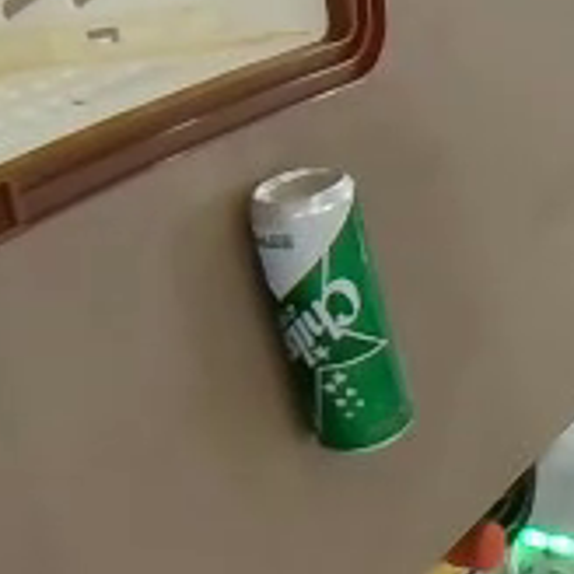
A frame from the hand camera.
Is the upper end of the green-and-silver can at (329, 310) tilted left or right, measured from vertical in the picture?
Left.
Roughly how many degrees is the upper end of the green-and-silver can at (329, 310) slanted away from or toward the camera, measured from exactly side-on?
Toward the camera by 23°.
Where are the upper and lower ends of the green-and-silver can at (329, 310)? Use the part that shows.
(291, 170) and (370, 449)
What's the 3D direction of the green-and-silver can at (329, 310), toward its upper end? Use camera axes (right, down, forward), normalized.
(-0.27, -0.89, -0.36)
